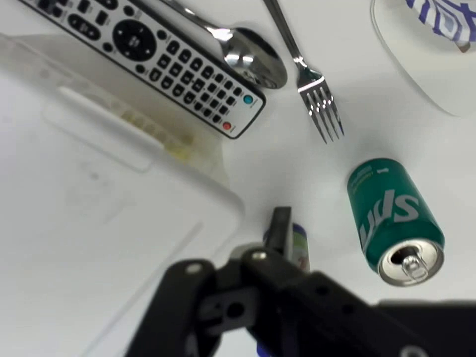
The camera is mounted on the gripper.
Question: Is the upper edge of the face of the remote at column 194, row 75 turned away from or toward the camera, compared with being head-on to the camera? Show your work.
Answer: Normal (right, down, forward): [-0.06, 0.54, -0.84]
Result: Toward the camera.

